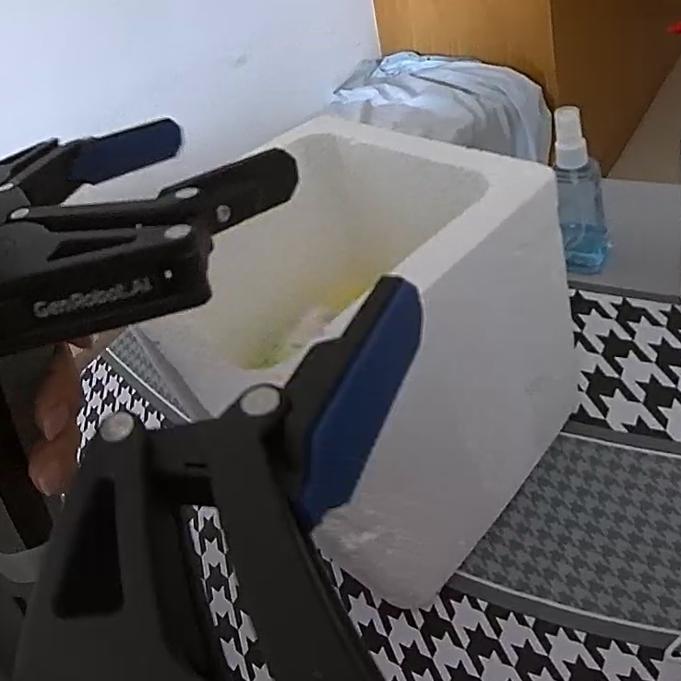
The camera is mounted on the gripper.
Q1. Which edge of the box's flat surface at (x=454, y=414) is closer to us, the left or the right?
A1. left

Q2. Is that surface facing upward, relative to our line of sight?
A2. nope

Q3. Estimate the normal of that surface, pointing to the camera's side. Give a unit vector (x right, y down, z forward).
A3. (0.62, 0.37, -0.69)

